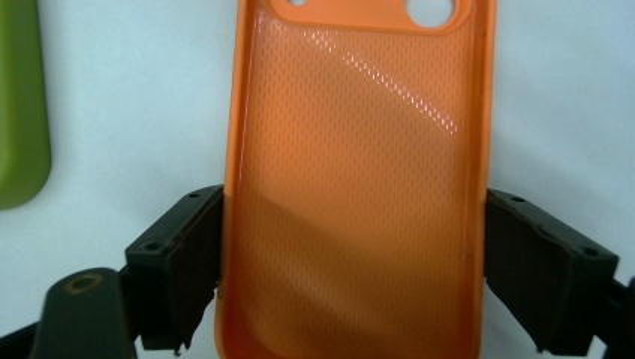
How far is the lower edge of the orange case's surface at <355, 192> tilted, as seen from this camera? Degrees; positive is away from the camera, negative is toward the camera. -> -1
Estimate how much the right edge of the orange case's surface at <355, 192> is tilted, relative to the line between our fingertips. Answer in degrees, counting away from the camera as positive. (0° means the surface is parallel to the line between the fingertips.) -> -2
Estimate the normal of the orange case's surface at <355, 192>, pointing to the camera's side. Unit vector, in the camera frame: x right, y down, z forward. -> (-0.03, -0.06, -1.00)
